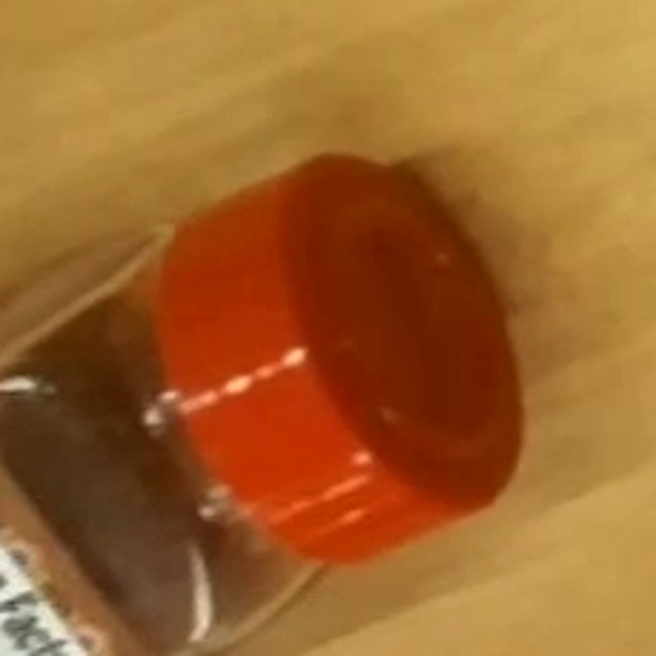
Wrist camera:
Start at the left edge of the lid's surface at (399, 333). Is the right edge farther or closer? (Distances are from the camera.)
farther
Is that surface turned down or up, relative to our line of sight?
up
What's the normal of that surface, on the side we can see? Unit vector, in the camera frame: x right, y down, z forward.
[0.76, -0.37, -0.54]
